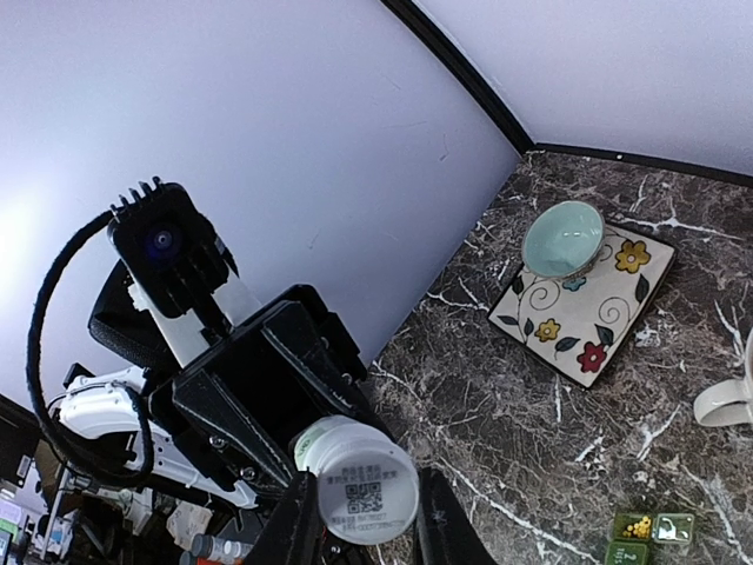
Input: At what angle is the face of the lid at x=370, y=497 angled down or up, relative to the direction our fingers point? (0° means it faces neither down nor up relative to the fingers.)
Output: up by 25°
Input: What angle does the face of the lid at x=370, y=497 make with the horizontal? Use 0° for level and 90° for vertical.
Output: 66°
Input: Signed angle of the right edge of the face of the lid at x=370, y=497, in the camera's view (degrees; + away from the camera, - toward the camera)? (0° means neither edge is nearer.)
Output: 7
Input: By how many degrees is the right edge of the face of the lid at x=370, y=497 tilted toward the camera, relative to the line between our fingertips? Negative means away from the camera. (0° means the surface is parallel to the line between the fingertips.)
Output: -6
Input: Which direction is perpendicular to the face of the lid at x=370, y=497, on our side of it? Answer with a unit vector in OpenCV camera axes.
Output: [0.12, 0.01, -0.99]
